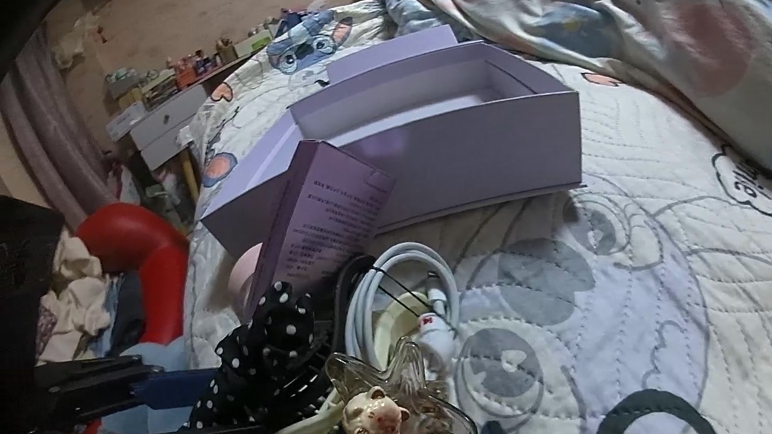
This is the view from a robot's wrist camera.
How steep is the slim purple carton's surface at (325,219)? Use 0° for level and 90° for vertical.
84°
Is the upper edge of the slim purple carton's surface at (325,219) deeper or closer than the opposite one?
closer
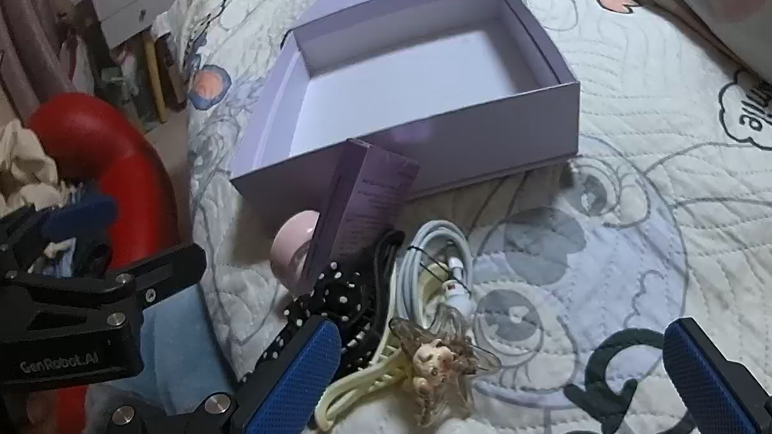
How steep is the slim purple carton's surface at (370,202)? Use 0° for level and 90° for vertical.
86°
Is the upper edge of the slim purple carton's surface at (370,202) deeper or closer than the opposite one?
closer
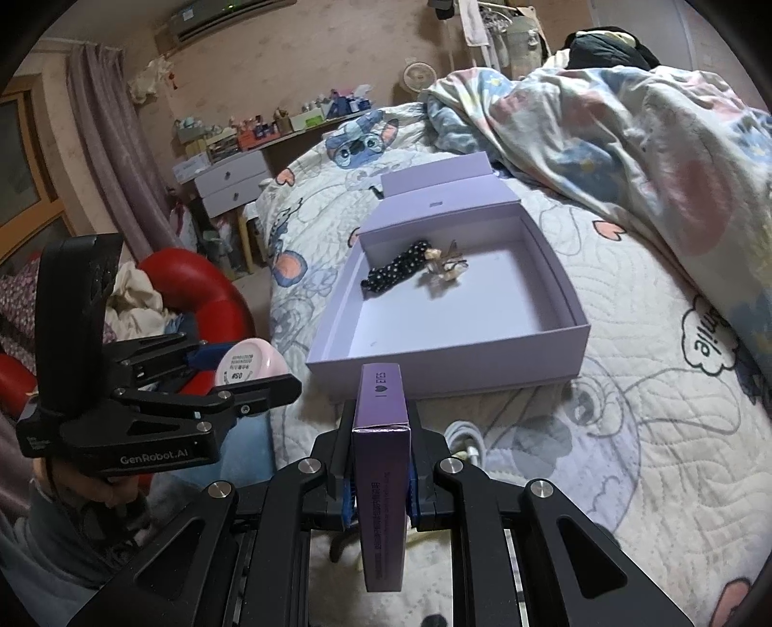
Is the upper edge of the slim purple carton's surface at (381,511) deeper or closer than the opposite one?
closer
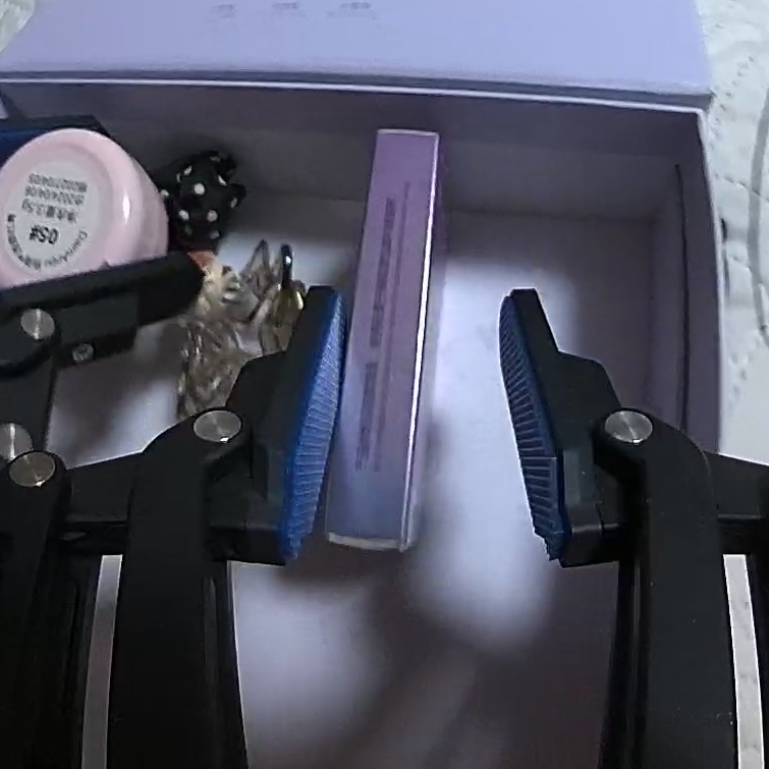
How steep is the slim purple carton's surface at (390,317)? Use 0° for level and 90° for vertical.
5°
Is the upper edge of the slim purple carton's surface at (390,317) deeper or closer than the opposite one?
deeper
